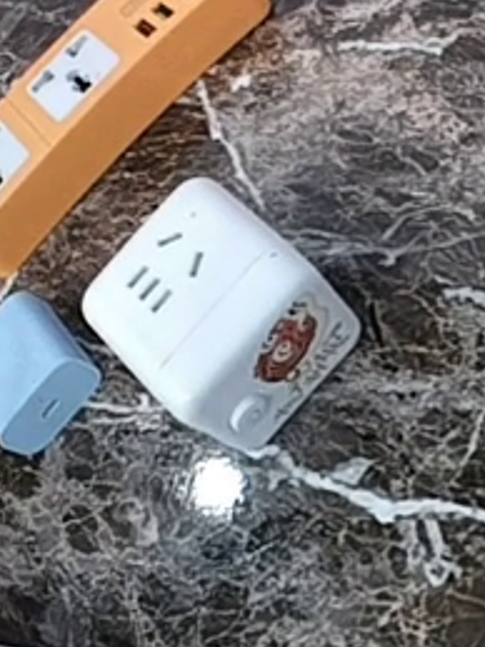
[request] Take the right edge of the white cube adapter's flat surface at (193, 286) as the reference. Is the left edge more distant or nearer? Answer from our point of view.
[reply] More distant
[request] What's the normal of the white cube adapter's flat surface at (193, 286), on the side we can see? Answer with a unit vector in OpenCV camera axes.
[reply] x=-0.41, y=-0.33, z=-0.85
